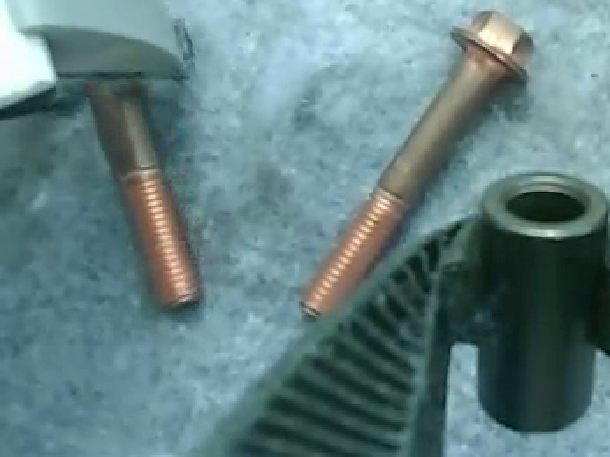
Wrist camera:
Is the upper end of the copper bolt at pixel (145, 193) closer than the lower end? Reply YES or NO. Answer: NO
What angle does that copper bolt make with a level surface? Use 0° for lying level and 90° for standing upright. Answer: 4 degrees
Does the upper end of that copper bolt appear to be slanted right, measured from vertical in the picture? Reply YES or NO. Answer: NO
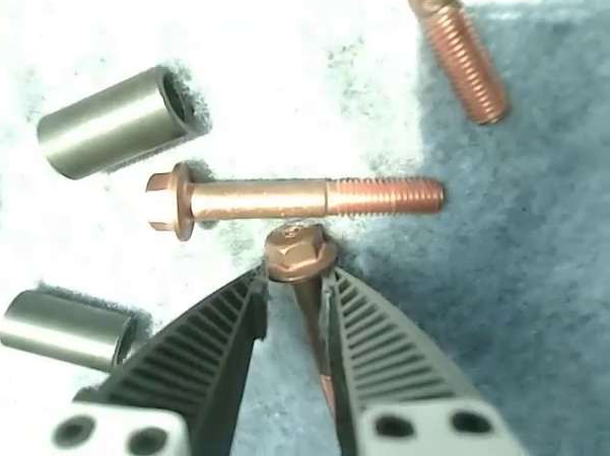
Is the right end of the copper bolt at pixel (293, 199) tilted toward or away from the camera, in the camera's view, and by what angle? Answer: away from the camera by 2 degrees
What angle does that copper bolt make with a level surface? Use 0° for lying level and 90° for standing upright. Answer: 5 degrees
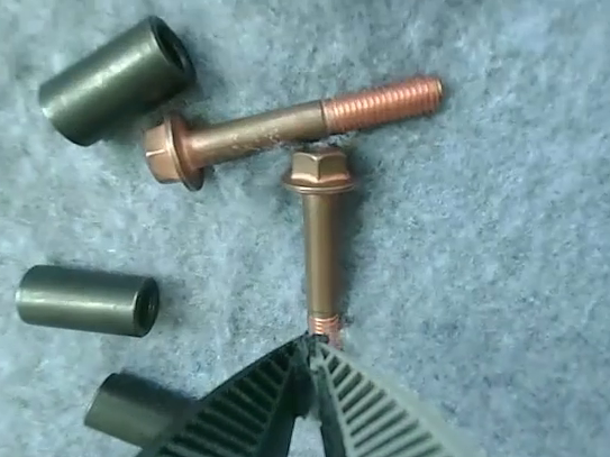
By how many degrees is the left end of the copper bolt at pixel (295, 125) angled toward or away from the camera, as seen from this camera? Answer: away from the camera by 5 degrees
